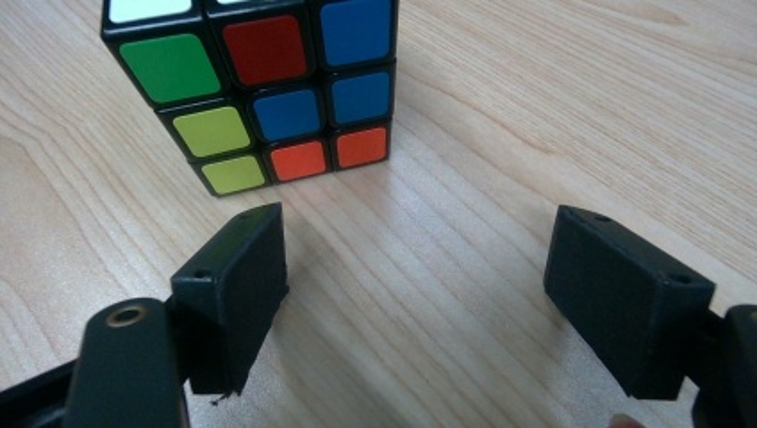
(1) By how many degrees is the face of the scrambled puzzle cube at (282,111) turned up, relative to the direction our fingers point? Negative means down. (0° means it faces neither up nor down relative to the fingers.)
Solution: -42
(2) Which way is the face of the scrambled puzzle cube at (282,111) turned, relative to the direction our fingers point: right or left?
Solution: right
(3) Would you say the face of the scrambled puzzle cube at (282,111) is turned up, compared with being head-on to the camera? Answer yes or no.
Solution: no
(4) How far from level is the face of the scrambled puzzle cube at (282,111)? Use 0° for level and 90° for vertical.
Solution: 89°
